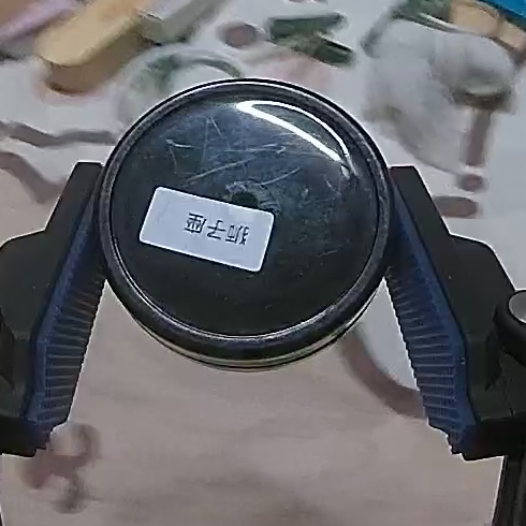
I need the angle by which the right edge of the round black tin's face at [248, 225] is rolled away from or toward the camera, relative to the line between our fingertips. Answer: Toward the camera by 2°.
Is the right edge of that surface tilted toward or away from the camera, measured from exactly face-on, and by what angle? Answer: Toward the camera by 2°.
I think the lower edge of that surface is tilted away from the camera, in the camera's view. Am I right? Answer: No.
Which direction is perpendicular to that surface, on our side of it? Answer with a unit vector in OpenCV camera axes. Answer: [-0.02, -0.28, -0.96]
